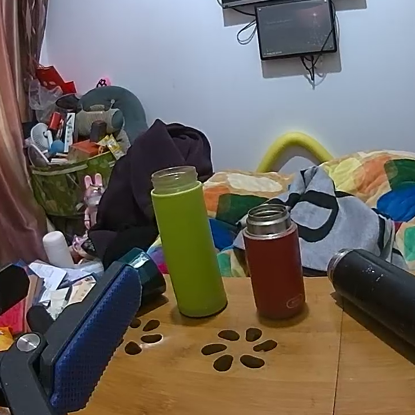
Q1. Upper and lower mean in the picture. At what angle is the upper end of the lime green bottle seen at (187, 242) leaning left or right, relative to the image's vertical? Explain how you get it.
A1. Ends: upper (170, 167); lower (208, 316)
Result: 14 degrees left.

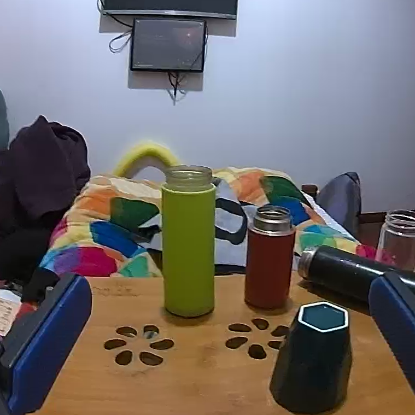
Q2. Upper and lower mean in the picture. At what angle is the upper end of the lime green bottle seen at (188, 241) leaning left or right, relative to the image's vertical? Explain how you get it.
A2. Ends: upper (190, 166); lower (189, 316)
Result: 0 degrees.

